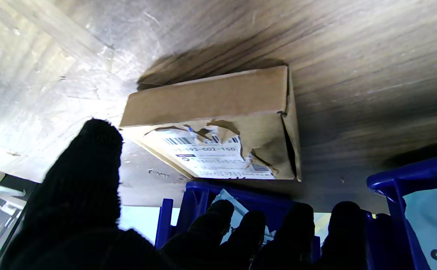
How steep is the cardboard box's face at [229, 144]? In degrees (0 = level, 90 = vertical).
3°.
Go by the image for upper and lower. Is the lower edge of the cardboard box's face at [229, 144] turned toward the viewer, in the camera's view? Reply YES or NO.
NO
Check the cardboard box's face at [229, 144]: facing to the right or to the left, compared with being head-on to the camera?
To the left.
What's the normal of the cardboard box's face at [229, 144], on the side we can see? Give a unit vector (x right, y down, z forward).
[-0.14, 0.85, -0.51]
